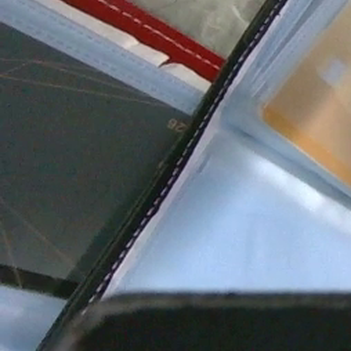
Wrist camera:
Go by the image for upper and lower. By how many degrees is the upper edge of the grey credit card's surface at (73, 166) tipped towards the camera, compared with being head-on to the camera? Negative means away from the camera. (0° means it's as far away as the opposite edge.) 6
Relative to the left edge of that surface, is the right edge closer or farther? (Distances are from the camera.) farther
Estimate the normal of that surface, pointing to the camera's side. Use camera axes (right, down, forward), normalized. [0.34, 0.11, -0.94]
